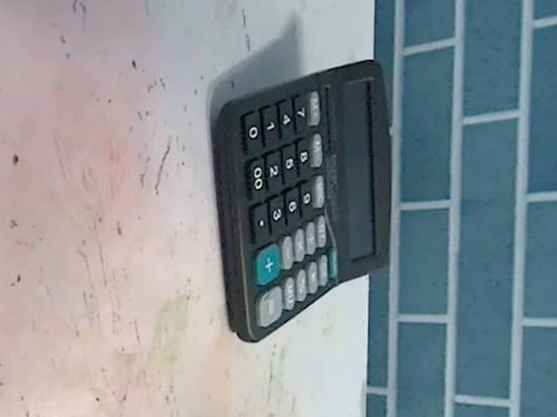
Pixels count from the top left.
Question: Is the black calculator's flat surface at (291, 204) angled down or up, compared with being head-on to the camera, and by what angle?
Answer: 0°.

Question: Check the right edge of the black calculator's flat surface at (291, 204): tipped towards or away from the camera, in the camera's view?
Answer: Away.

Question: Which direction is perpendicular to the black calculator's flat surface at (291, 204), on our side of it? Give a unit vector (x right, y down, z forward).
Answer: x=0.90, y=0.00, z=-0.44

